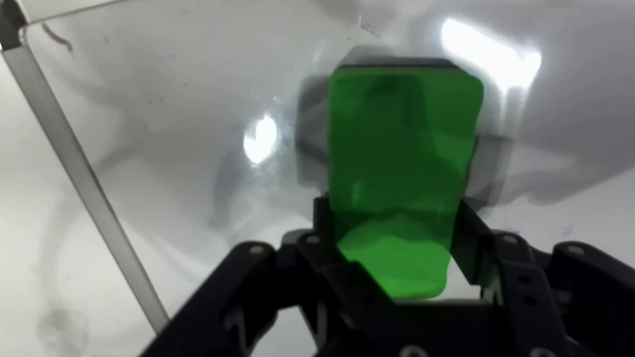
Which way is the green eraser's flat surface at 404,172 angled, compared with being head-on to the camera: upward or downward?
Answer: downward
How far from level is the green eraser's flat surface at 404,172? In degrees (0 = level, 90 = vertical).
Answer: 5°
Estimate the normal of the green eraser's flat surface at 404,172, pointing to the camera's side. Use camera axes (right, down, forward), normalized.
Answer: (-0.04, 0.39, -0.92)
